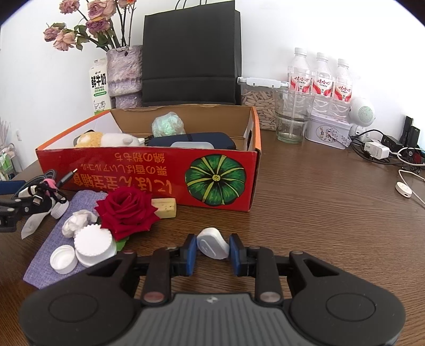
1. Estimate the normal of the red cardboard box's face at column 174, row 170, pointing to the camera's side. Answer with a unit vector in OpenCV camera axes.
[-0.15, 0.53, -0.84]
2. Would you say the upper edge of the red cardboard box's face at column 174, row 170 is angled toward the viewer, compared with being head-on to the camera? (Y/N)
Y
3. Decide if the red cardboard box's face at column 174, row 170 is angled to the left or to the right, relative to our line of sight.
To the left
